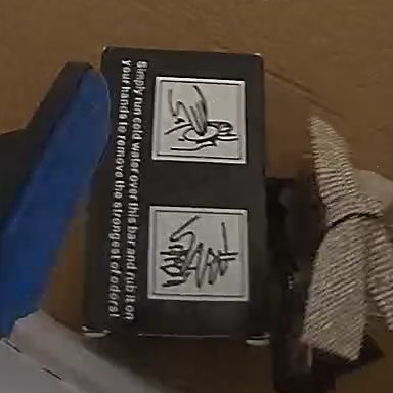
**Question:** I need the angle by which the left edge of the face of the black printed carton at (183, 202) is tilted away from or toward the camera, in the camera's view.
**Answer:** away by 3 deg

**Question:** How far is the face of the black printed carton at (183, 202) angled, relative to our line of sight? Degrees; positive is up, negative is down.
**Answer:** 12

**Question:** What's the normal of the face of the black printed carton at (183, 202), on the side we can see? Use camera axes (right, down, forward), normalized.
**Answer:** [-0.03, -0.21, -0.98]

